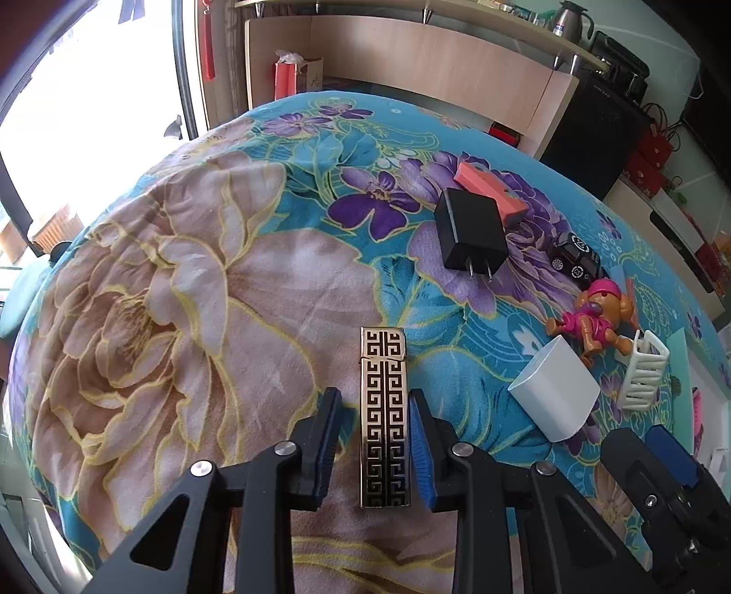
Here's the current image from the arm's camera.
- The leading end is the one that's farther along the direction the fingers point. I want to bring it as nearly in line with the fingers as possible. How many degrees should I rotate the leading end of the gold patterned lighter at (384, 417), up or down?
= Turn it down by 49°.
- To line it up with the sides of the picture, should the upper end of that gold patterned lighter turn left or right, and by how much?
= 0°.
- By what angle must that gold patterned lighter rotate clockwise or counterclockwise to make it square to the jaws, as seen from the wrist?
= Turn it counterclockwise by 1°.
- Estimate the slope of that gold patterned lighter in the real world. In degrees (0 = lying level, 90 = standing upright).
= 2°.
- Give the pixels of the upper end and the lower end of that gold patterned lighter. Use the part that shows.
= (384, 327) and (384, 507)
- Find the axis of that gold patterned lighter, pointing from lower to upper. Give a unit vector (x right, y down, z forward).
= [0.02, -0.86, 0.51]
